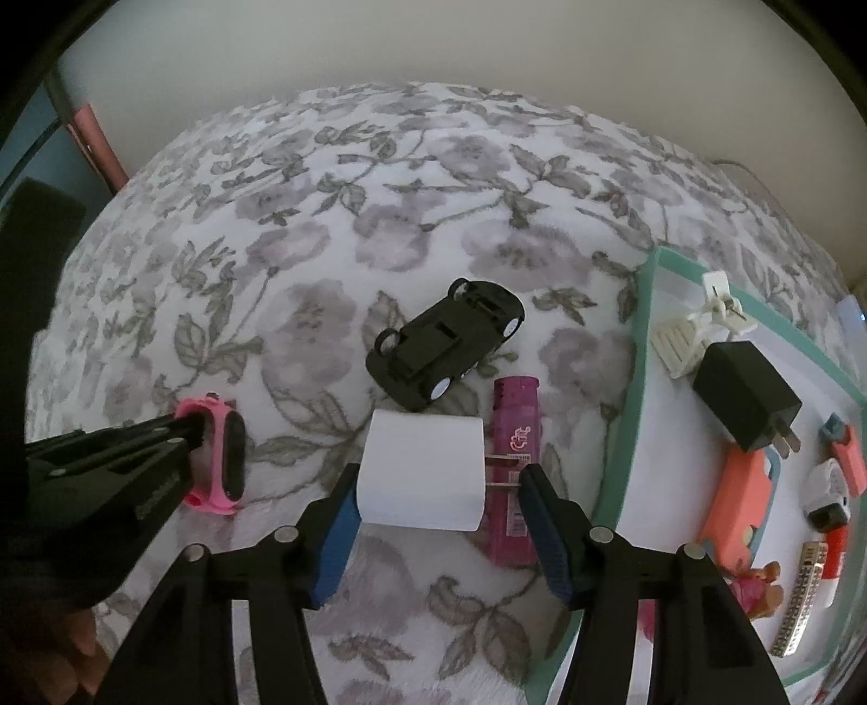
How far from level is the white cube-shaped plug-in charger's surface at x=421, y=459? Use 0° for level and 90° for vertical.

18 degrees

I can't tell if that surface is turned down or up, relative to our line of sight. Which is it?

up

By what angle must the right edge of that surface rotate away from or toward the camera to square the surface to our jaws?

0 degrees

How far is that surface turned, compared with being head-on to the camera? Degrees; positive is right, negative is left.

-2

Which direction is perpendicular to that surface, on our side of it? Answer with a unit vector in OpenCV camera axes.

(0.00, -0.69, -0.72)

